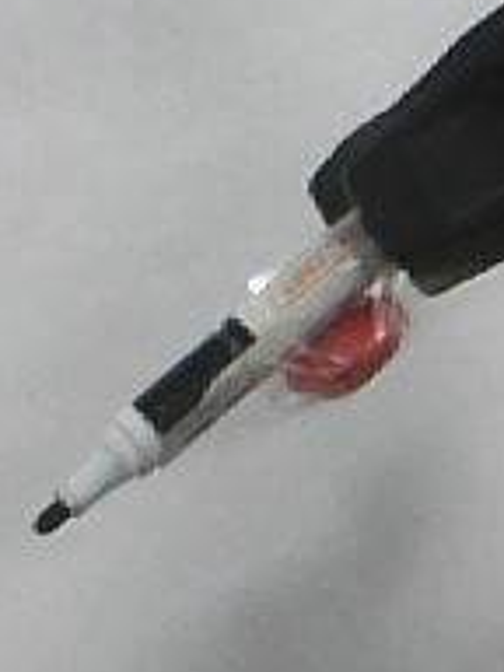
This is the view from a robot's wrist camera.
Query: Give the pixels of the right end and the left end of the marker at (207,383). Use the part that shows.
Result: (372,238) and (38,531)
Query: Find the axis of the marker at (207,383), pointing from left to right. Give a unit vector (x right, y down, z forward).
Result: x=0.74, y=-0.66, z=0.10
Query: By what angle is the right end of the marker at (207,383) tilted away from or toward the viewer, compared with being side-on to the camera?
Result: 4° away from the viewer.
